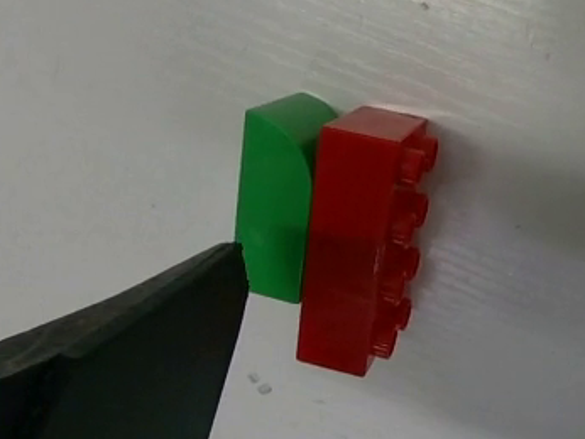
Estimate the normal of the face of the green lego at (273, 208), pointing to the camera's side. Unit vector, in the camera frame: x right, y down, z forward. x=-0.42, y=0.31, z=-0.86
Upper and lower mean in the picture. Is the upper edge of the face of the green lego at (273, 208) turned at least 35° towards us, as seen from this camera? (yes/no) no
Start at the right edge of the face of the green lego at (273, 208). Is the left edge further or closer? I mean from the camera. further
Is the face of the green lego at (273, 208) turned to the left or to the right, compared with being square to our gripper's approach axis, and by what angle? to the left by 14°
